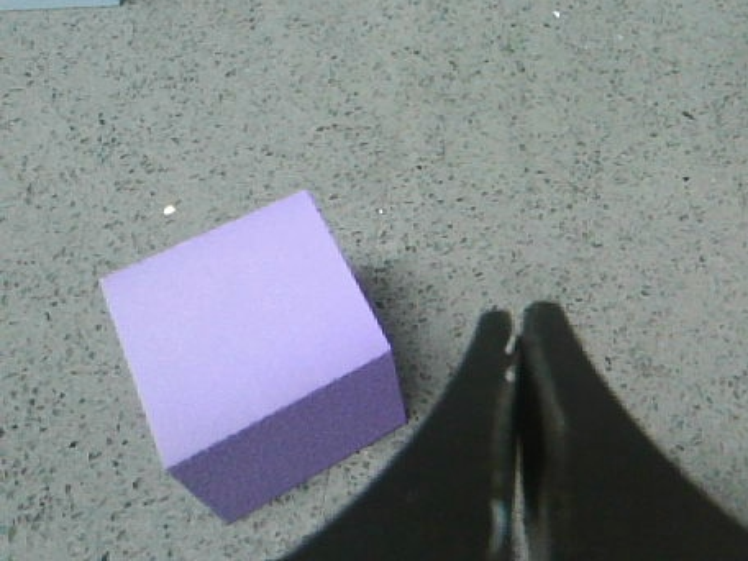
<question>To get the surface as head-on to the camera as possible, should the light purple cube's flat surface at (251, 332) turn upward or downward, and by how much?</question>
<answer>Turn it 24 deg down.</answer>
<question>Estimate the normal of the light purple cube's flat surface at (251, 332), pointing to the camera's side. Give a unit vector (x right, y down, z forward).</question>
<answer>(-0.10, -0.45, -0.89)</answer>
